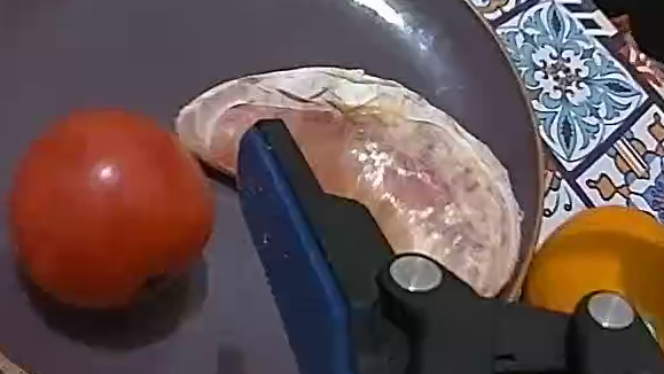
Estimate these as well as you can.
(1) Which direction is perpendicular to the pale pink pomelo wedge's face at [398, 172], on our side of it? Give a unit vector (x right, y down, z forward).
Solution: [0.04, -0.28, -0.96]
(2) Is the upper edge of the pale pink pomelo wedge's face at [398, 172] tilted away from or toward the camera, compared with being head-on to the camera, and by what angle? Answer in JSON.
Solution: {"direction": "away", "degrees": 18}
